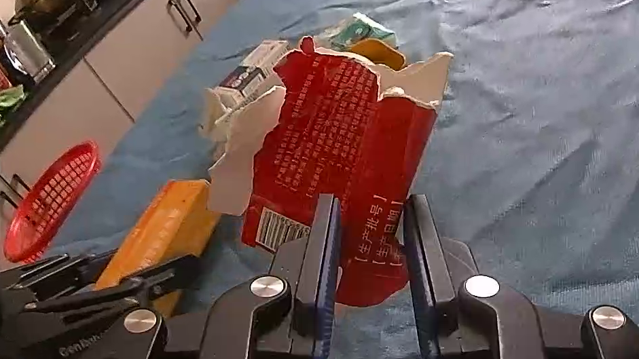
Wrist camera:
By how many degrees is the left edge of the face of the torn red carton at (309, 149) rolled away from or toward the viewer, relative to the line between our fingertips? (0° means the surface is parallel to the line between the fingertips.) 17 degrees away.
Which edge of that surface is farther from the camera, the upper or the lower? Upper.
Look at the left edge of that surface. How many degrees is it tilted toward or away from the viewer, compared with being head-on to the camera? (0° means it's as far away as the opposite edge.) 25 degrees away.
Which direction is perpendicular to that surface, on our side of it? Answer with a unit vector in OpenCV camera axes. [-0.39, -0.15, -0.91]
